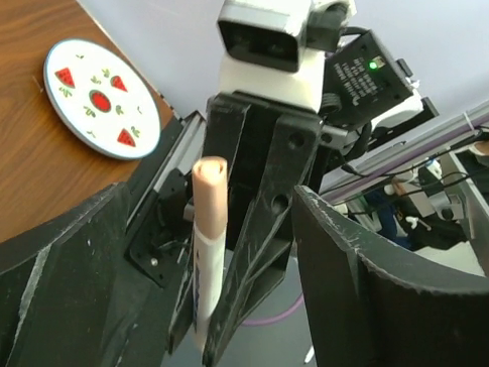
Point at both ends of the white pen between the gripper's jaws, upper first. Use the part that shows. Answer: (215, 157) and (201, 350)
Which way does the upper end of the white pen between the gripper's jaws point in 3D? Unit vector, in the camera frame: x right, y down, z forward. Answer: x=0.10, y=-0.76, z=-0.64
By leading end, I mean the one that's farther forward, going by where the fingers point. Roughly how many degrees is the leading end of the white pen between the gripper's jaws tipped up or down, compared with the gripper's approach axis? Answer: 74° up
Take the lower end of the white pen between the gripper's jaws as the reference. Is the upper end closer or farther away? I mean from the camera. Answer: Closer
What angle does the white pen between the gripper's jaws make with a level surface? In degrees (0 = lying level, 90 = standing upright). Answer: 45°
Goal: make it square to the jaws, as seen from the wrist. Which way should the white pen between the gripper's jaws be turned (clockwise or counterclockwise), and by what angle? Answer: Turn it 4° counterclockwise
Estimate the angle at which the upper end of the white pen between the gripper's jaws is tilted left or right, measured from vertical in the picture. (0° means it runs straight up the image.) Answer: 4° right
